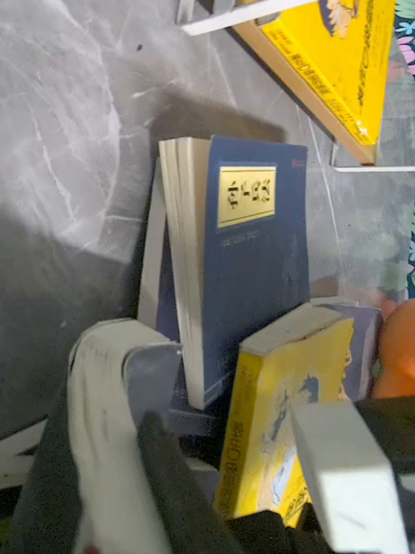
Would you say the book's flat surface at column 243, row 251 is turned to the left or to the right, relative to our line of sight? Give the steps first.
Normal (right, down, forward): x=0.90, y=0.13, z=-0.42
Result: To the right.
